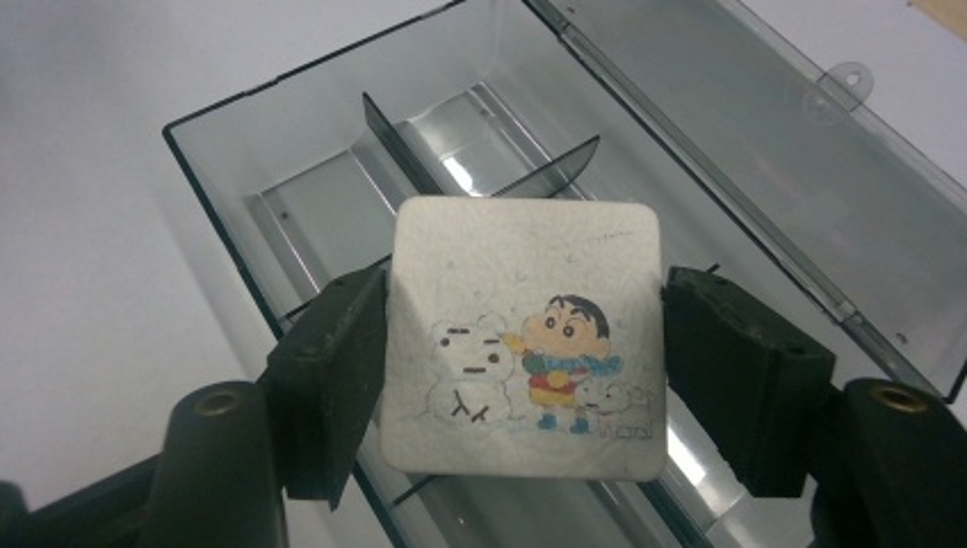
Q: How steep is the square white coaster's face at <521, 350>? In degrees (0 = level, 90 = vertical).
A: 10 deg
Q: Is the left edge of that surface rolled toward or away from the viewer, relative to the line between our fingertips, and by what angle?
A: 3 deg away from the viewer
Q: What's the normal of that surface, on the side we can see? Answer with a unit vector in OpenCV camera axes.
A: [-0.05, -0.25, -0.97]
